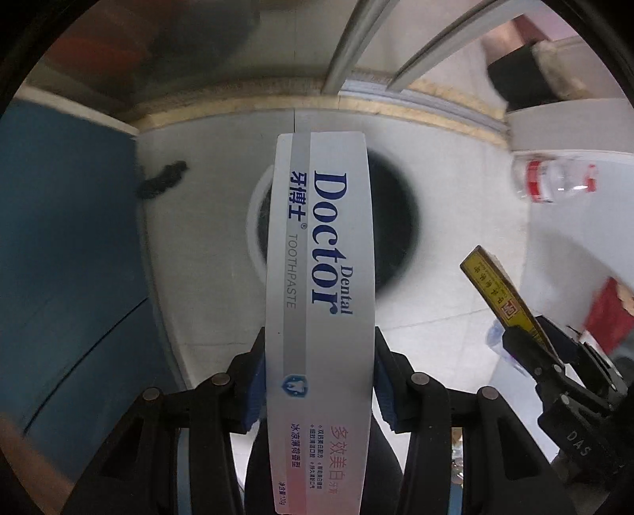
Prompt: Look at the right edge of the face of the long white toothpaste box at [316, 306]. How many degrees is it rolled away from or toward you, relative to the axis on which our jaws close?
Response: away by 1°

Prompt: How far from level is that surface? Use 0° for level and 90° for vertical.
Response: 28°

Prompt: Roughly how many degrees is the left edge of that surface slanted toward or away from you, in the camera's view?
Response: toward by 1°

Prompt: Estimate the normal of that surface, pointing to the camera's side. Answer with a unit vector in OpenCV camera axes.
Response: [0.01, -0.24, -0.97]

